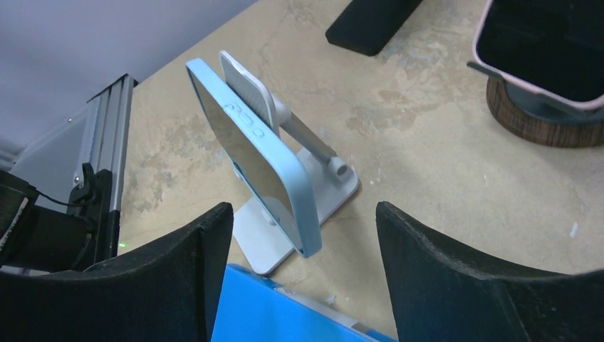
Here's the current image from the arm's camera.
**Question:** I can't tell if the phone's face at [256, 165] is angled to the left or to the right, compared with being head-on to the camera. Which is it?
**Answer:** Left

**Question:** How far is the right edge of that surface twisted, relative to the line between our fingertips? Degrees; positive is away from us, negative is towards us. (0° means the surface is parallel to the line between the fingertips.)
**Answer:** -56

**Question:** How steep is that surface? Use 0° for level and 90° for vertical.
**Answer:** 66 deg

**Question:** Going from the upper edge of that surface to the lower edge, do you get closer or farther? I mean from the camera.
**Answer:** Farther

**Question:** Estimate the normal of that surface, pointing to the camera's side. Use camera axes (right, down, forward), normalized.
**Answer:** x=-0.83, y=0.47, z=-0.30

